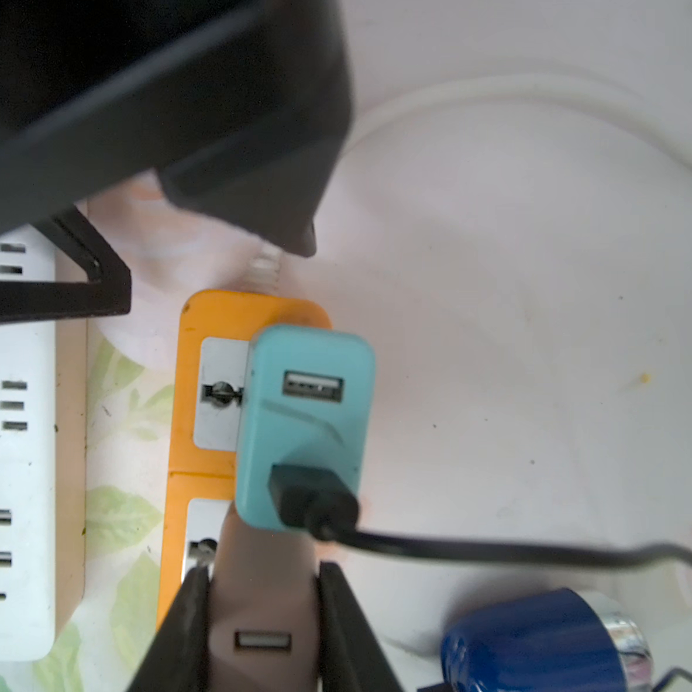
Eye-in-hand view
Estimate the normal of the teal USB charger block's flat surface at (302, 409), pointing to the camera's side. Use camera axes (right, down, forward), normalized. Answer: (0.20, -0.06, -0.98)
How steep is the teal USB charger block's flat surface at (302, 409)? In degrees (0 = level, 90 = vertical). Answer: 9°
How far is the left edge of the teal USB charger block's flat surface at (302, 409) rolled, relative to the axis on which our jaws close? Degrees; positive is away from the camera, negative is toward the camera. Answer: 0
